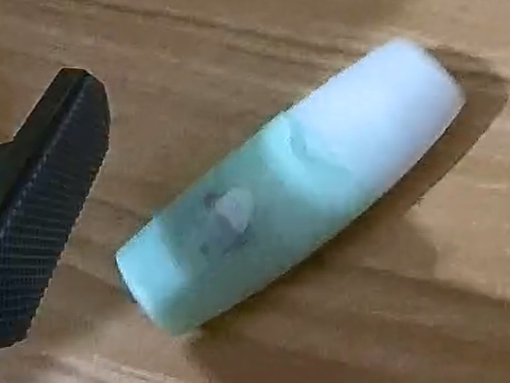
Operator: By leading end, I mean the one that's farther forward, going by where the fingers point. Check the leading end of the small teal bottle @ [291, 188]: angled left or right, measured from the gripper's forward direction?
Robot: right
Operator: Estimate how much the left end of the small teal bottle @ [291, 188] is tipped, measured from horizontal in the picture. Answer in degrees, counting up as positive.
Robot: -40
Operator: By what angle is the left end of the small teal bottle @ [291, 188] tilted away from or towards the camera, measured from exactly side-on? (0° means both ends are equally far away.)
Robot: 4 degrees towards
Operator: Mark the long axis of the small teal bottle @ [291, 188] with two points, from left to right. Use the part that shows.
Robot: [141, 307] and [435, 59]
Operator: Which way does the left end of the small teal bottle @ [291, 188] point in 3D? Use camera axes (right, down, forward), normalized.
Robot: x=-0.76, y=0.65, z=-0.02
